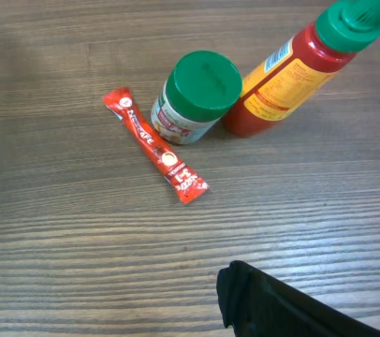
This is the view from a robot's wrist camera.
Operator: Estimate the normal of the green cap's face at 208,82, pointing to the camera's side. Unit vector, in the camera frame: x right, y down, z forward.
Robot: (0.31, -0.27, -0.91)
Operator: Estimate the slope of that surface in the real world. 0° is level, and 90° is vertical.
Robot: 4 deg
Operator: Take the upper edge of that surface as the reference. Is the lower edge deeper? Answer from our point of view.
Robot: no
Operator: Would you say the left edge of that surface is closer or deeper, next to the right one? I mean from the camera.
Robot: closer
